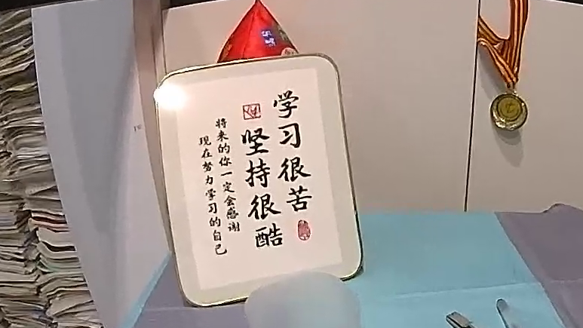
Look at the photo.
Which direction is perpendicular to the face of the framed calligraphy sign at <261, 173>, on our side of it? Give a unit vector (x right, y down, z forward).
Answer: x=0.10, y=-0.14, z=-0.99
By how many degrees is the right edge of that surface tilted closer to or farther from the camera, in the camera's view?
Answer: Farther by 2 degrees.
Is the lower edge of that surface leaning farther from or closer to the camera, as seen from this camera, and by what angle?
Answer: Closer by 7 degrees.
